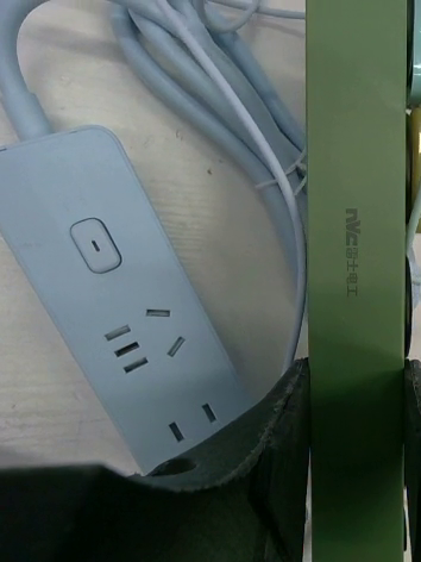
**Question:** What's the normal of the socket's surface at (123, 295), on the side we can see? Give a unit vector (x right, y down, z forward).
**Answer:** x=0.18, y=-0.02, z=-0.98

